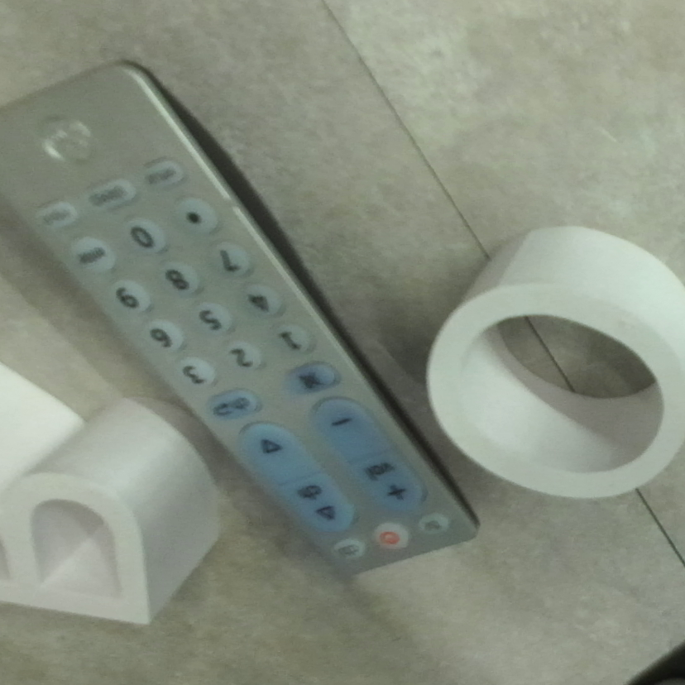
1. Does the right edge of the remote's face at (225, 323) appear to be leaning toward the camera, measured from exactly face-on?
yes
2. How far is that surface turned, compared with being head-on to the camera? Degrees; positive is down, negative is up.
32
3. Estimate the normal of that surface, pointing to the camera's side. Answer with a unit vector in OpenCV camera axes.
[-0.30, 0.50, -0.81]
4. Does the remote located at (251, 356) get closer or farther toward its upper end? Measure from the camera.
closer
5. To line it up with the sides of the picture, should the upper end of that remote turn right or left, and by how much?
turn it right by 39 degrees
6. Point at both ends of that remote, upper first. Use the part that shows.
(39, 91) and (424, 572)
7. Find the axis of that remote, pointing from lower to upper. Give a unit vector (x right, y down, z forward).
[-0.52, -0.80, -0.30]
